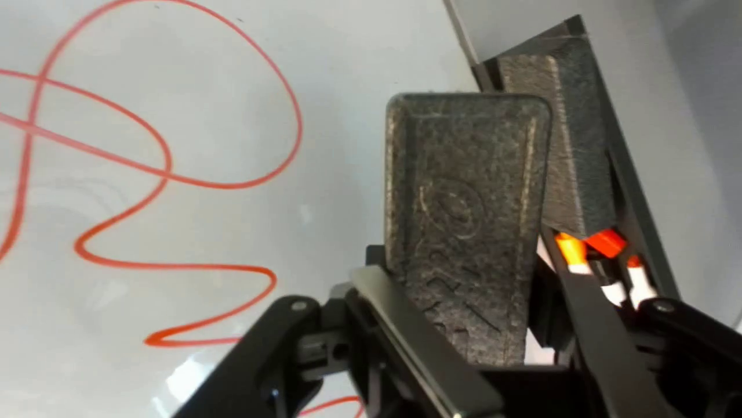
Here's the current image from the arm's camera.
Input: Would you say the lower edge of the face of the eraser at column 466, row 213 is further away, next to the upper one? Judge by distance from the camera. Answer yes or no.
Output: Yes
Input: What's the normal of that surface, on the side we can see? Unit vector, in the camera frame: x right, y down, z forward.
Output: x=-0.02, y=0.15, z=-0.99
